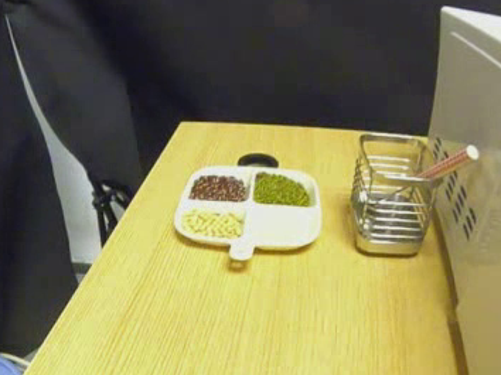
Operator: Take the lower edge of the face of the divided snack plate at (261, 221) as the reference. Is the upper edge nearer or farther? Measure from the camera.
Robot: farther
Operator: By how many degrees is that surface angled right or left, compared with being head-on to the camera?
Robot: 4 degrees right
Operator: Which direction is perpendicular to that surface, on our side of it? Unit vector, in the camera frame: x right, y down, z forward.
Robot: (0.02, -0.85, -0.53)
